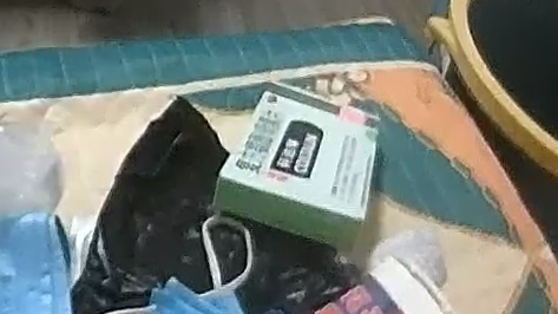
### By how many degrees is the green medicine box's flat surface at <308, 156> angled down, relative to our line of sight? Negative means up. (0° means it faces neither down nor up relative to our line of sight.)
-63

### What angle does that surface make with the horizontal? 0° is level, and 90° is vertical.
18°

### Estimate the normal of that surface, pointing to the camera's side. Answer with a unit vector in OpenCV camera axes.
(0.25, -0.86, -0.44)

